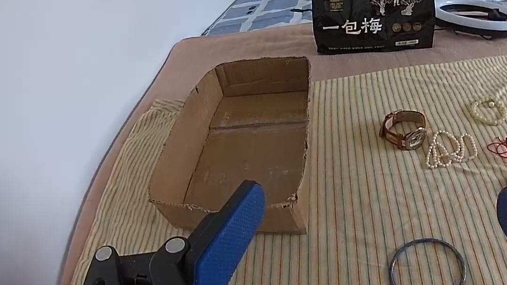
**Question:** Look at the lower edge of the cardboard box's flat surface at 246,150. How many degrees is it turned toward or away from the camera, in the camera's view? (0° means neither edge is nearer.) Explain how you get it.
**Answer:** Normal (right, down, forward): x=-0.28, y=-0.69, z=-0.66
Result: 45 degrees toward

